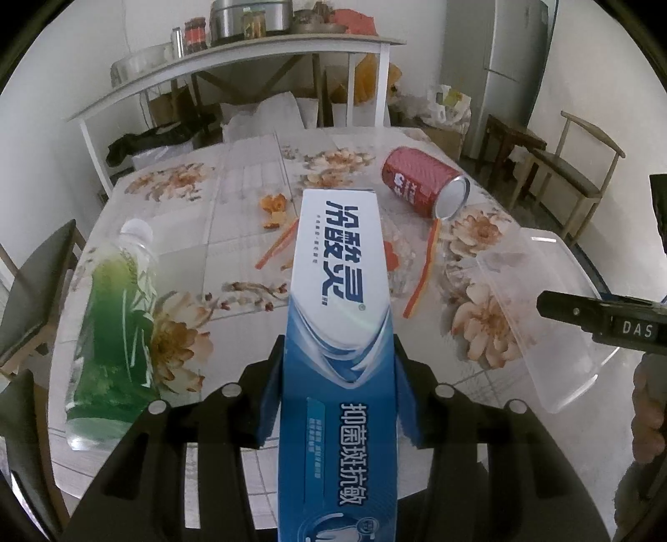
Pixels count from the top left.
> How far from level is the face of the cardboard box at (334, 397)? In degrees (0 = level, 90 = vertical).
3 deg
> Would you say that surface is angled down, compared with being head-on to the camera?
no
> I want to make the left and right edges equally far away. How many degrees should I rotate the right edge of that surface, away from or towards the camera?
turn it 3 deg towards the camera
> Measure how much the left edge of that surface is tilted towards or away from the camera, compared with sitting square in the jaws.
2 deg towards
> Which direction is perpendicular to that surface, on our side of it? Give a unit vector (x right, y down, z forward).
(0.05, -0.65, -0.76)
